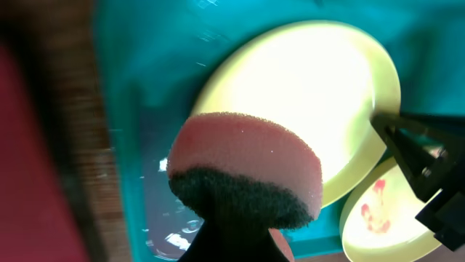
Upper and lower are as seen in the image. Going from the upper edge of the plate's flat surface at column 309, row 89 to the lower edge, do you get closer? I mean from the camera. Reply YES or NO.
NO
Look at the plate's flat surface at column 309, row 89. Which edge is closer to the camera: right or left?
left
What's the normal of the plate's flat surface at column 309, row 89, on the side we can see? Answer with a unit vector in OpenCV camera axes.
x=0.18, y=0.51, z=-0.84
